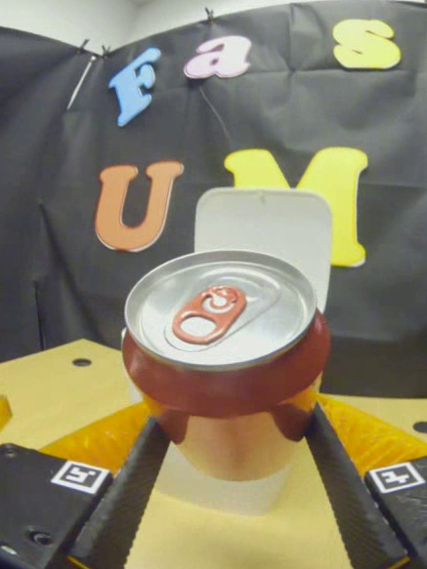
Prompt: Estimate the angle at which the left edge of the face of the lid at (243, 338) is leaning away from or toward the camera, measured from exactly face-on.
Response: 4 deg away from the camera.

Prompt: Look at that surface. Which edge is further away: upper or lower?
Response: The upper edge.

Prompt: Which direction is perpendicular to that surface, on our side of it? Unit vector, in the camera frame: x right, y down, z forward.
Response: (-0.13, -0.68, -0.72)

